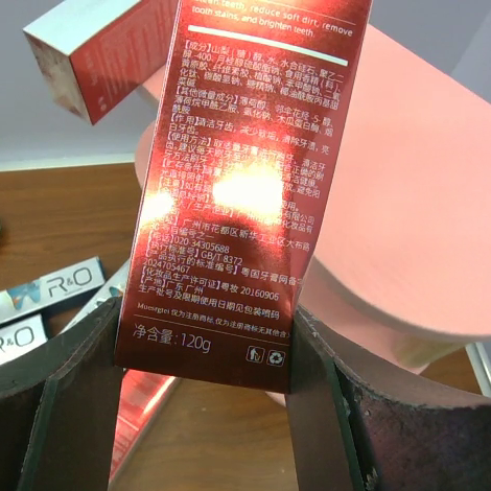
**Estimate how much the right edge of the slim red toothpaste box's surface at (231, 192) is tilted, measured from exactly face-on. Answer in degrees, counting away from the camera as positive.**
4

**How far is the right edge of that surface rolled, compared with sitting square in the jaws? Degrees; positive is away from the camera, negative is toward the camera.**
1

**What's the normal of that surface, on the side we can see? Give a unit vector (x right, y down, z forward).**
[0.10, 0.00, -0.99]

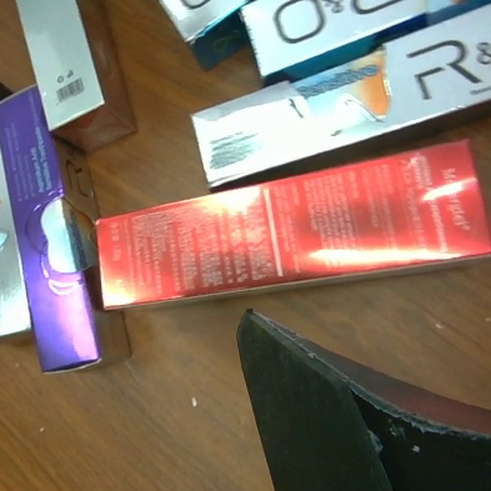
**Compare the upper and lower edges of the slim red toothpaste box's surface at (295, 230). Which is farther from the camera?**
The upper edge

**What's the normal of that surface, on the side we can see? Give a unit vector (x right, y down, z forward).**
[-0.14, -0.17, -0.97]

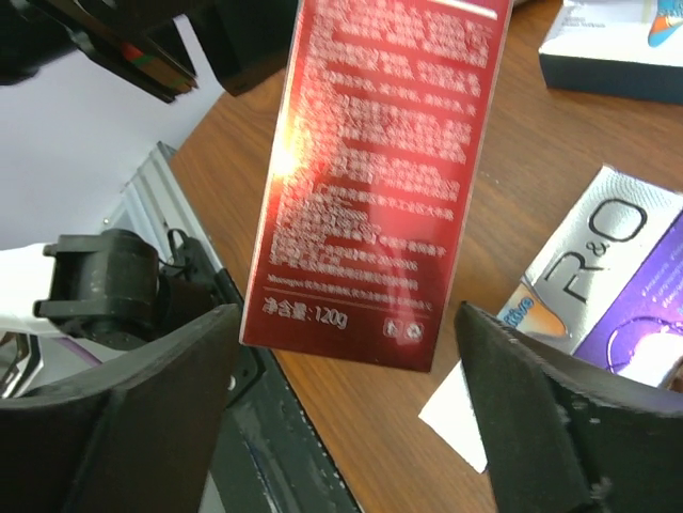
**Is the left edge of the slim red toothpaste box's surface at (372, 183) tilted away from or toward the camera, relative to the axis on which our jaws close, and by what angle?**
Toward the camera by 5 deg

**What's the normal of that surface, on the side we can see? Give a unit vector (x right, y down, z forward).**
[0.07, 0.09, -0.99]

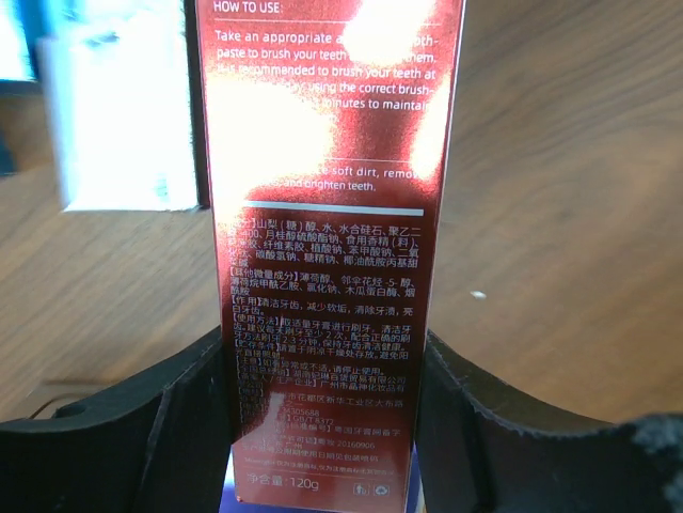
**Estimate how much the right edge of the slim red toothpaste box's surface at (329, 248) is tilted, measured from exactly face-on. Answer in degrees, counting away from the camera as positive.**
-7

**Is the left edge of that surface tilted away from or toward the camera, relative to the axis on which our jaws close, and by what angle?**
Away from the camera by 5 deg

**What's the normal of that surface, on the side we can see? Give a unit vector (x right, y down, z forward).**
[-0.08, 0.31, -0.95]

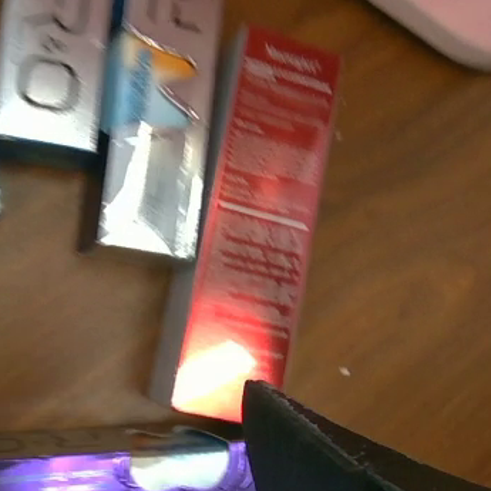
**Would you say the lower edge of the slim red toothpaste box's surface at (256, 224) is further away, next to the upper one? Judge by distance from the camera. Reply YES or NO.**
NO

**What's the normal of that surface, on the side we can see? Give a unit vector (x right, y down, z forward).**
[0.44, -0.12, -0.89]

